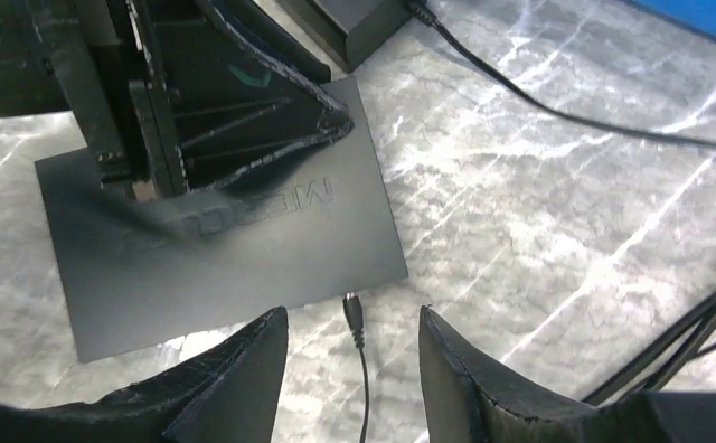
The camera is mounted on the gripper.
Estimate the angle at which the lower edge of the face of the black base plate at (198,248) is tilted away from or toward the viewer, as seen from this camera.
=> 3 deg toward
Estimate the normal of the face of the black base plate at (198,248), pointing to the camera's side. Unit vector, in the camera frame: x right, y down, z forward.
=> x=-0.01, y=-0.11, z=-0.99
